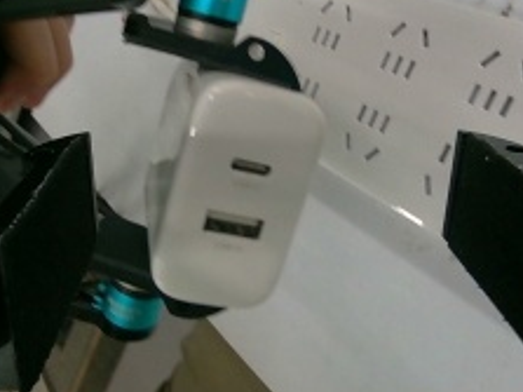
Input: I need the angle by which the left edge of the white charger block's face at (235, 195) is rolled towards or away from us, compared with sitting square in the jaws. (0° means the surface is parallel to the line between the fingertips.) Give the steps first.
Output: Normal (right, down, forward): (0.17, 0.35, -0.92)
Line between the fingertips: (1.00, 0.00, 0.09)
Result: Towards by 5 deg.
